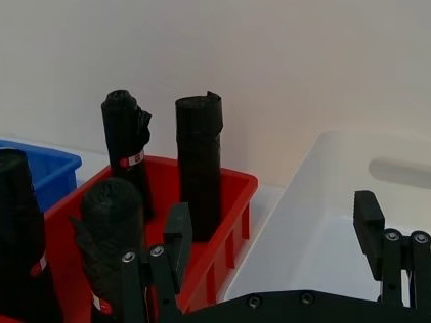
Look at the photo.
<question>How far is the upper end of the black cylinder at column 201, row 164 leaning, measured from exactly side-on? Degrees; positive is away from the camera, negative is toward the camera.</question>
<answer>-29</answer>
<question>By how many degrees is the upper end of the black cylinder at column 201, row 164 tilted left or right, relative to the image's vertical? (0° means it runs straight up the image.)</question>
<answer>3° left</answer>
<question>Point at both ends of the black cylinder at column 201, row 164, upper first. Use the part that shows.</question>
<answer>column 197, row 92 and column 205, row 240</answer>
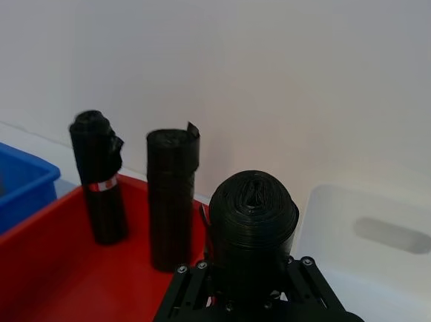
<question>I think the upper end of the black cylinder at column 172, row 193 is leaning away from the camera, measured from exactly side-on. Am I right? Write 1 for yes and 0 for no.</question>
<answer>0</answer>
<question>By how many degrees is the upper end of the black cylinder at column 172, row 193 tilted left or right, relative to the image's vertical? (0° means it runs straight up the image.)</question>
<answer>2° right</answer>
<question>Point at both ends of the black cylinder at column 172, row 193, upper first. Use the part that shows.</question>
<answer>column 174, row 122 and column 169, row 271</answer>
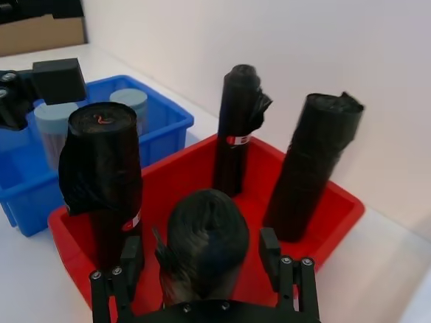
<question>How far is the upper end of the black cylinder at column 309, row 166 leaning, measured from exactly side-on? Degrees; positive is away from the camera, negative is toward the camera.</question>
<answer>-35</answer>
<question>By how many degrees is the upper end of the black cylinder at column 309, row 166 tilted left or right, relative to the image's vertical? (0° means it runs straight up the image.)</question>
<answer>22° right</answer>
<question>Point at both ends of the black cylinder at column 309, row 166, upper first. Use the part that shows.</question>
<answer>column 339, row 91 and column 279, row 239</answer>
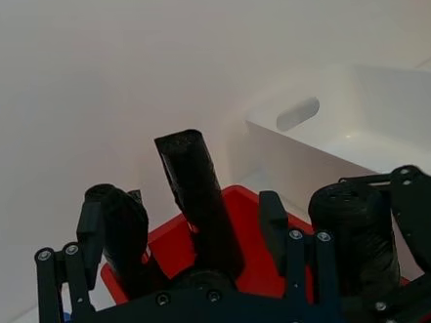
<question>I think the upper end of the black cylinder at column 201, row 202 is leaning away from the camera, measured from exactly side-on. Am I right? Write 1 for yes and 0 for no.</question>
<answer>0</answer>
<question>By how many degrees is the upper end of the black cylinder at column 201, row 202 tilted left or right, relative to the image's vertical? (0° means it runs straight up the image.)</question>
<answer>20° left</answer>
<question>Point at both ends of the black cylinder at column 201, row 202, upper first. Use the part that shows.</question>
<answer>column 175, row 132 and column 229, row 281</answer>
